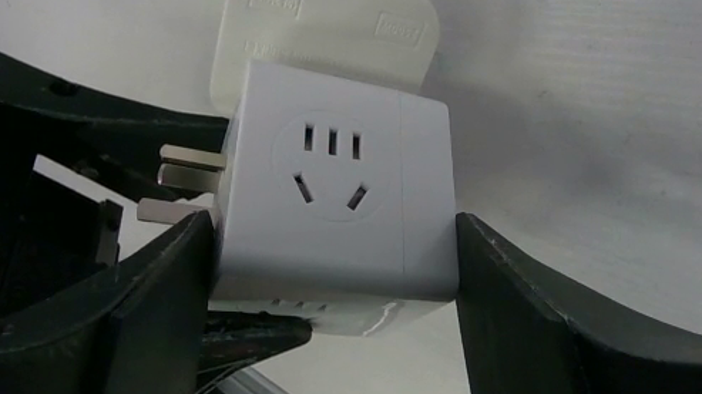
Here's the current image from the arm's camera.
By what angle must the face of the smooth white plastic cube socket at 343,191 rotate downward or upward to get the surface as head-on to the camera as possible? turn it down by 26°
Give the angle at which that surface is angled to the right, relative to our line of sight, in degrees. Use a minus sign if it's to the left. 19
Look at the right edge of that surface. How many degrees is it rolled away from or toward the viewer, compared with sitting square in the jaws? away by 17°
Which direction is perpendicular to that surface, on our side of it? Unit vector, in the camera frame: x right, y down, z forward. [0.30, -0.40, -0.86]
